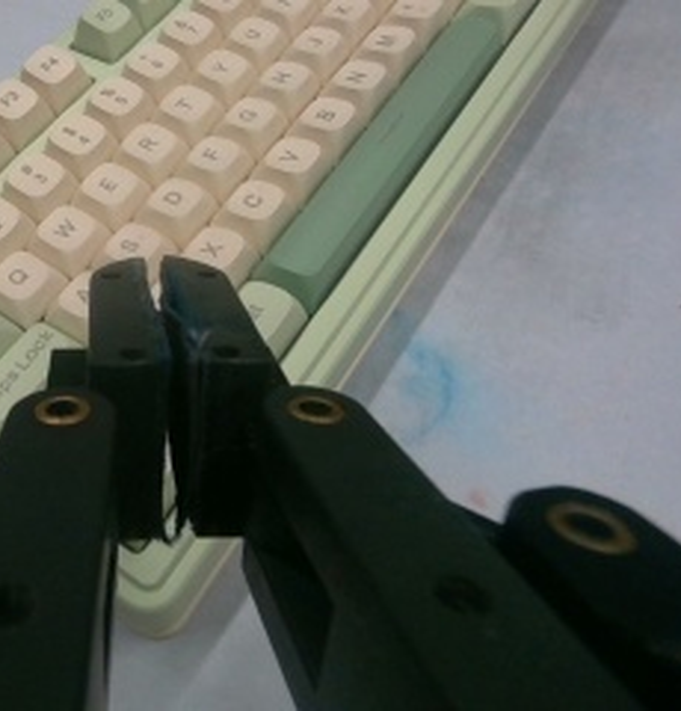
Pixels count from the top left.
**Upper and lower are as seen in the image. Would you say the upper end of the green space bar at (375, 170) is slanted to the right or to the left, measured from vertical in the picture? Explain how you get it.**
Ends: upper (490, 15); lower (280, 297)
Result: to the right

